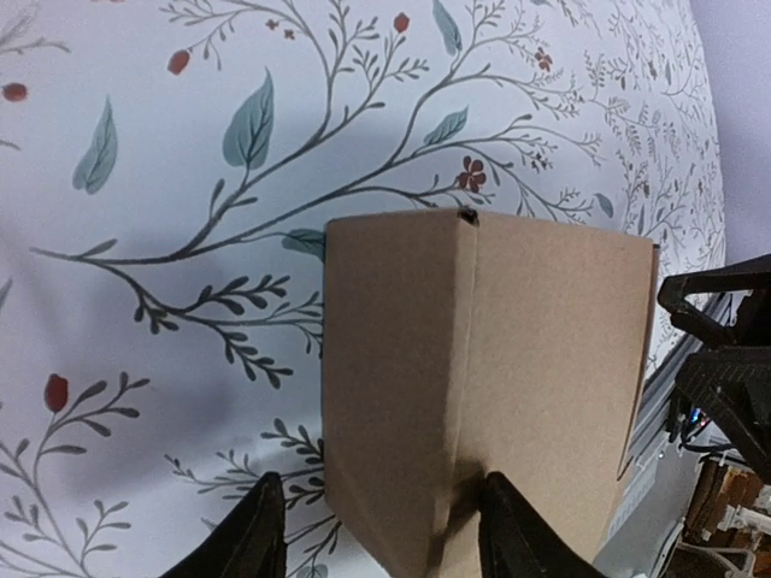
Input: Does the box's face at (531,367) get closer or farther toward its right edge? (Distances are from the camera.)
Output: farther
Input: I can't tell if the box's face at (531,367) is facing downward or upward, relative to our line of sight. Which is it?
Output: down
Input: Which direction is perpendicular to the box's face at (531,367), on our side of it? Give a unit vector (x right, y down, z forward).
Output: (0.52, 0.12, -0.84)
